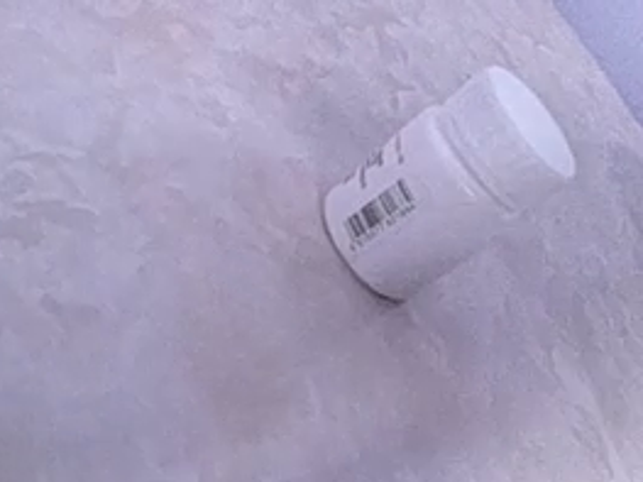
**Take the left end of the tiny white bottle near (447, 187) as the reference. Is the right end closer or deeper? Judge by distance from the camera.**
Closer.

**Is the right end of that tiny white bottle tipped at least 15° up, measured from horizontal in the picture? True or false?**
True.

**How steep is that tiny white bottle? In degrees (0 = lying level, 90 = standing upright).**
85°.

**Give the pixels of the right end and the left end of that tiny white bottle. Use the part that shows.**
(544, 105) and (350, 267)

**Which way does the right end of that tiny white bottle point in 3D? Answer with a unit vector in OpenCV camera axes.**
[0.67, -0.58, -0.47]

